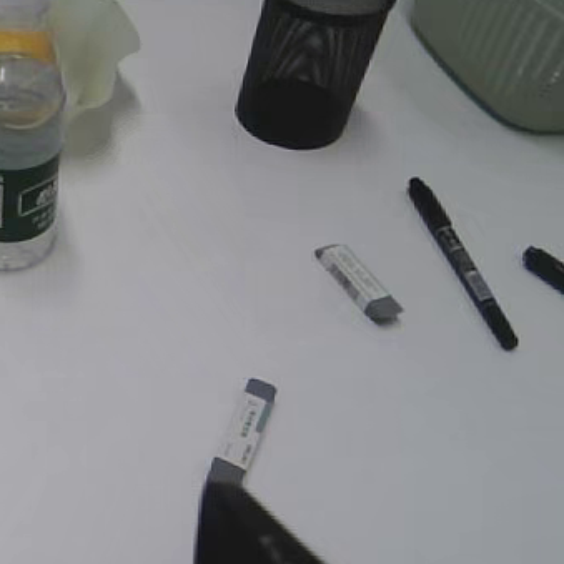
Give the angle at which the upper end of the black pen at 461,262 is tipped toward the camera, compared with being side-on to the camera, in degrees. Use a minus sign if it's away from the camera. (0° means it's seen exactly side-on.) -36
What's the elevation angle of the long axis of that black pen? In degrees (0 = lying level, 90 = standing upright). 0°
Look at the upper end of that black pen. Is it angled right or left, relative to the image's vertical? left
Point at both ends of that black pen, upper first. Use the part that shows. 410,179 and 513,348
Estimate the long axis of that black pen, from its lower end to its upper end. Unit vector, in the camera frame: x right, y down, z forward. x=-0.28, y=-0.73, z=0.63
